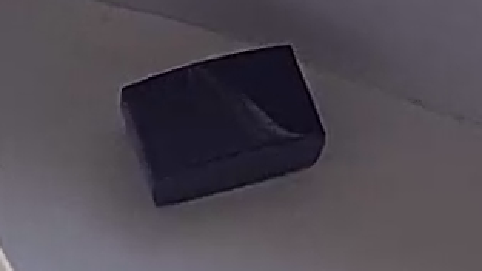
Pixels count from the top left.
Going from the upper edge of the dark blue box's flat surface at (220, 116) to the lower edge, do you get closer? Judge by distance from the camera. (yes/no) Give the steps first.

Normal (right, down, forward): [0.19, -0.28, -0.94]
Result: yes

